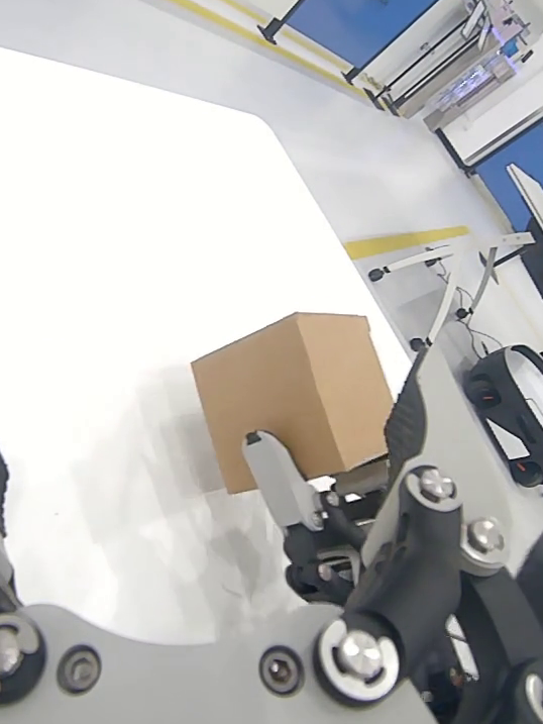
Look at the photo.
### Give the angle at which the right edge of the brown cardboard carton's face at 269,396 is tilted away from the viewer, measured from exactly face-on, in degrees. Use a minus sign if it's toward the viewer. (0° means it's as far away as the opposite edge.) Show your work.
Normal (right, down, forward): x=-0.51, y=0.06, z=-0.86
Result: -31

